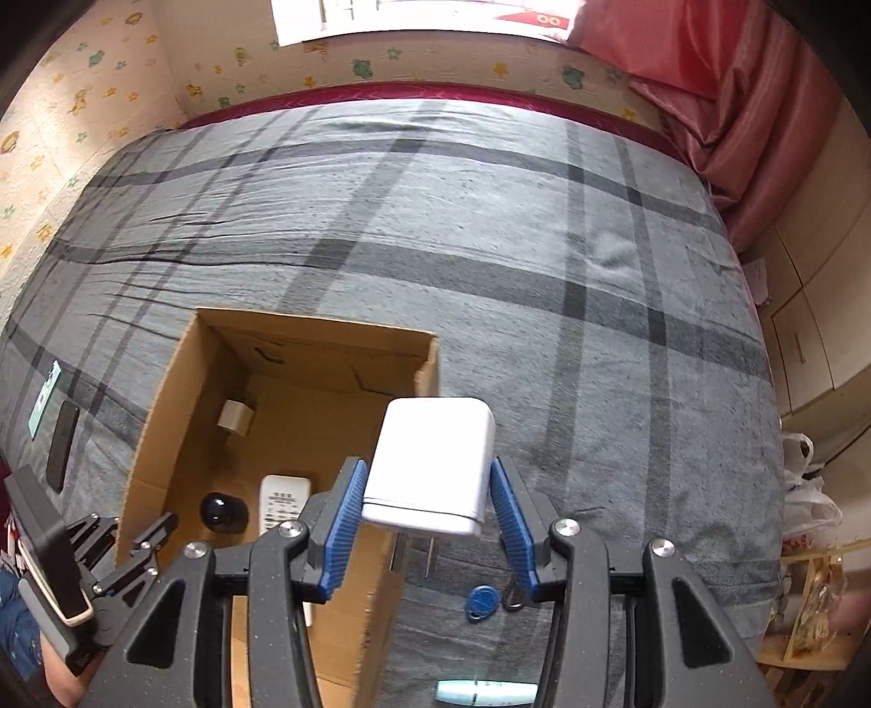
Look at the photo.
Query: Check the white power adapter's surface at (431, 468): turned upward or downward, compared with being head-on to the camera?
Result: Up.
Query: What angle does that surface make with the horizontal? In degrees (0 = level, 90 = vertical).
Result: 12 degrees.
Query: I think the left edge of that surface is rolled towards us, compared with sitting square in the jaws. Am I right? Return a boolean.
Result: False
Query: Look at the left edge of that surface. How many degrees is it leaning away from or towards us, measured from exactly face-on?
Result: 12 degrees away.
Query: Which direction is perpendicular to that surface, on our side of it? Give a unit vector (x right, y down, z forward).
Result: (-0.19, -0.58, -0.79)
